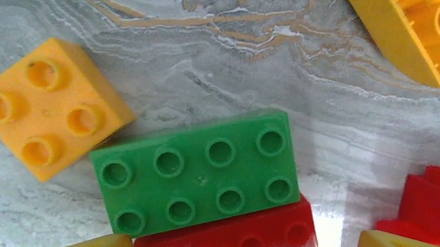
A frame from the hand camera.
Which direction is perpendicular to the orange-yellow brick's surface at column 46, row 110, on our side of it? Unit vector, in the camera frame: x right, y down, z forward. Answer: (0.07, 0.12, -0.99)
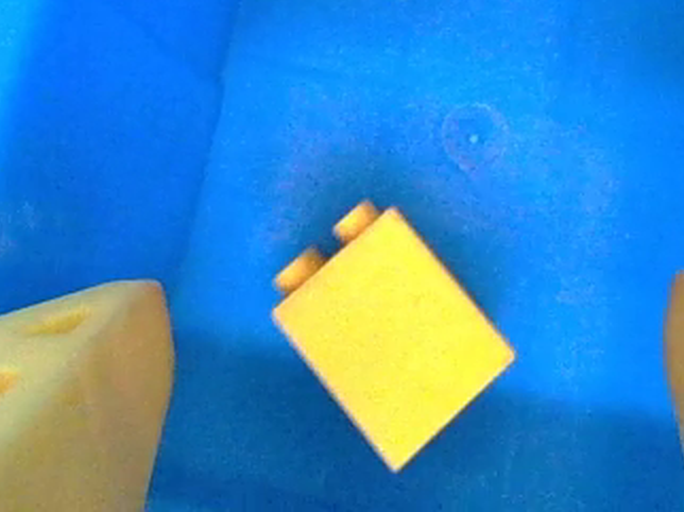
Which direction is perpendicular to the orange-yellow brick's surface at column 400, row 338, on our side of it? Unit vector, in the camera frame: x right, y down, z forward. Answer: (-0.01, 0.01, -1.00)
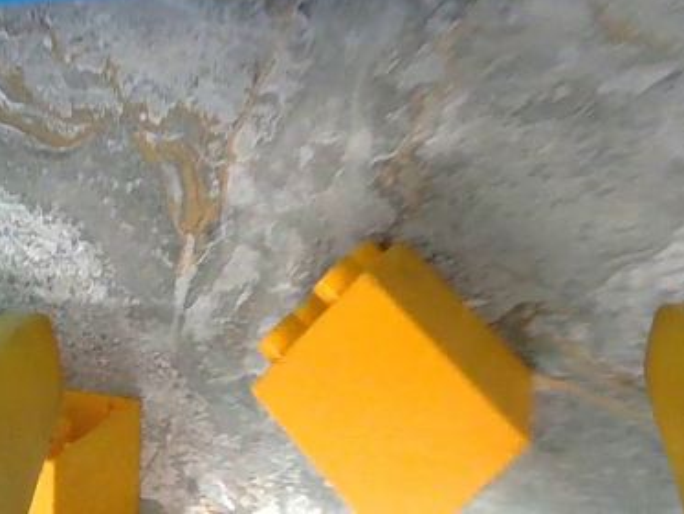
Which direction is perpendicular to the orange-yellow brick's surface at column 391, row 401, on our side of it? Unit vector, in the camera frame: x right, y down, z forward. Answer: (-0.26, 0.19, -0.95)
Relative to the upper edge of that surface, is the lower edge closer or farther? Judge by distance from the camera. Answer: Farther.
